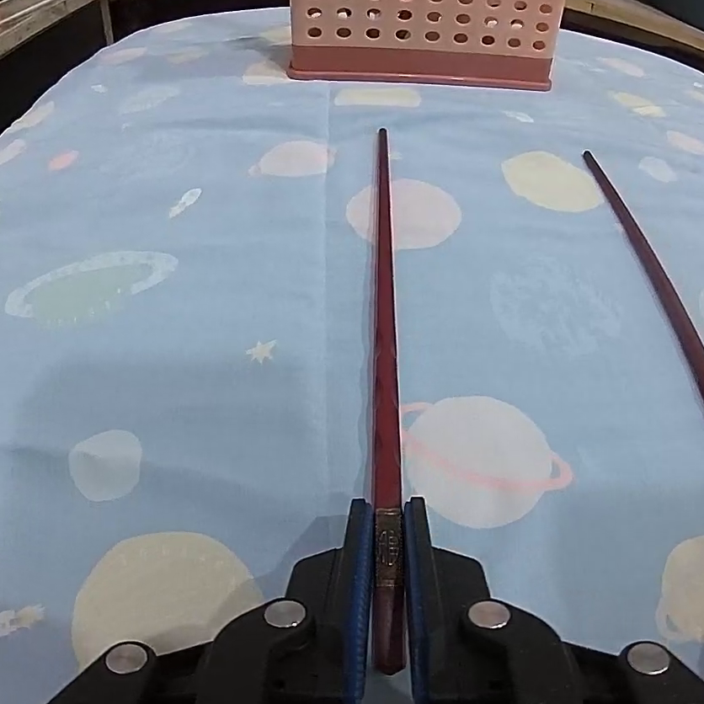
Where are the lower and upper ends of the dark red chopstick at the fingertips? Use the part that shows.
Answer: (389, 673) and (382, 128)
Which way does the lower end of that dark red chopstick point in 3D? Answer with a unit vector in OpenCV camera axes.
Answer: x=-0.03, y=0.76, z=-0.65
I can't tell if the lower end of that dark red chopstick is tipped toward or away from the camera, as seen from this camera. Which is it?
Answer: toward the camera
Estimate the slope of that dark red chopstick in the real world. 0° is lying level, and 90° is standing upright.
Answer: 1°
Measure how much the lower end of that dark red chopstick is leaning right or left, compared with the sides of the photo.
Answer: right by 1°
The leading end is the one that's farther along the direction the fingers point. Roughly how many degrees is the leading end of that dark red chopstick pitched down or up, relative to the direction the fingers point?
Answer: up by 37°
